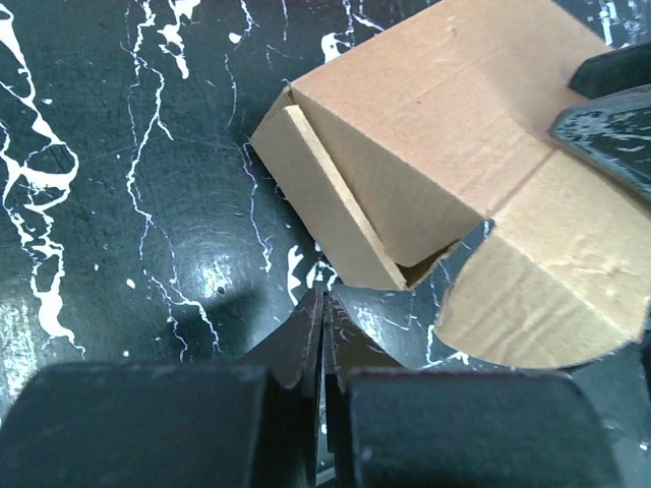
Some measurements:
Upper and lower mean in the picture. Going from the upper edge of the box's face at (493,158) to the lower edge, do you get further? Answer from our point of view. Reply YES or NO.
NO
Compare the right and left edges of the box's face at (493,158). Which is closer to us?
Left.
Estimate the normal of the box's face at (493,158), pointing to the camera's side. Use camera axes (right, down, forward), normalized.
x=0.15, y=-0.53, z=-0.84
